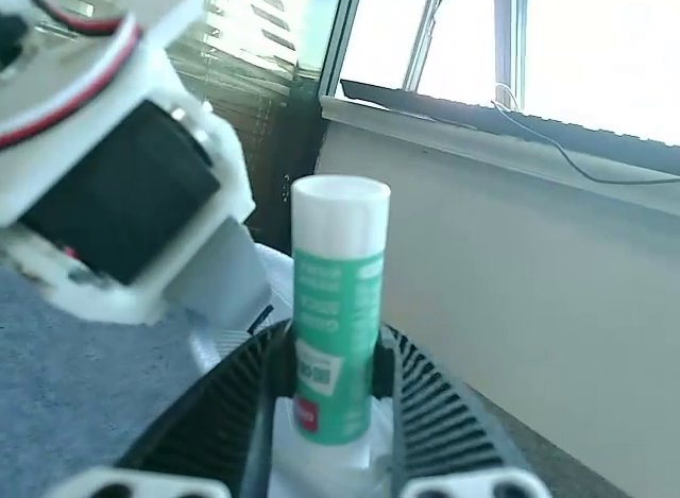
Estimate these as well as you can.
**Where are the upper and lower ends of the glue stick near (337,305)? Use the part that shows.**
(340,175) and (333,445)

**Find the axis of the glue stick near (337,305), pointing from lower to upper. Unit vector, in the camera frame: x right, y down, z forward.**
x=0.03, y=-0.95, z=-0.31

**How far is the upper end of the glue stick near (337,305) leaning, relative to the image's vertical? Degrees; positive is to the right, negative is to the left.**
2

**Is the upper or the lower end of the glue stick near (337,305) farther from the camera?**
the lower end

